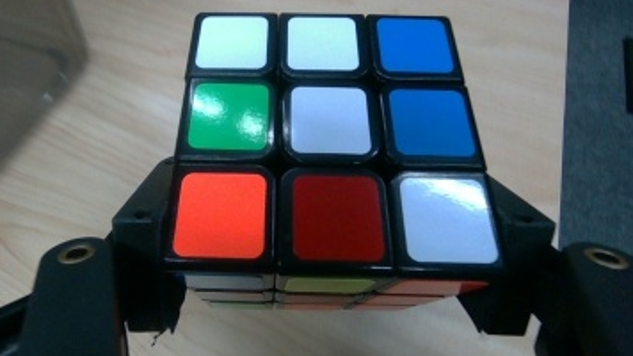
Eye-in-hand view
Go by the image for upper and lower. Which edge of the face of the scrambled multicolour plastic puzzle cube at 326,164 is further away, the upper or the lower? The upper edge.
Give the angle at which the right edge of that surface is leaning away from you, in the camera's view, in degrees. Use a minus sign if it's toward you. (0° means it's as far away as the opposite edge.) 7
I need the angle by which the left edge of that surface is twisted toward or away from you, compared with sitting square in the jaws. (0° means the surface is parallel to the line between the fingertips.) Away from me by 1 degree.
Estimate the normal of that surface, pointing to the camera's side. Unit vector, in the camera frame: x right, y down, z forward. [0.09, -0.38, -0.92]
